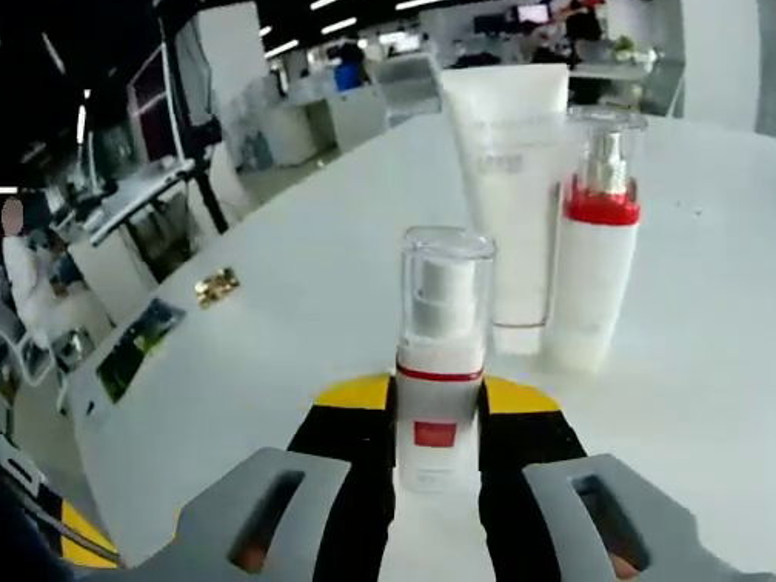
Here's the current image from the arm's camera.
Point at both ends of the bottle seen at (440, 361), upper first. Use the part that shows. (449, 227) and (430, 492)
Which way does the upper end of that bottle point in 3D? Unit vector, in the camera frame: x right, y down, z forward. [0.01, -0.92, -0.40]
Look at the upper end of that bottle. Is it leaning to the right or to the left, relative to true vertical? right
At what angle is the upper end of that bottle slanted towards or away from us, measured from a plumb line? away by 15°
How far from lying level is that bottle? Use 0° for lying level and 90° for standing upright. 68°
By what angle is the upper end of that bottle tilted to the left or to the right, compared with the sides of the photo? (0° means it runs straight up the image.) right by 4°
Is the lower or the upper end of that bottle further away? lower
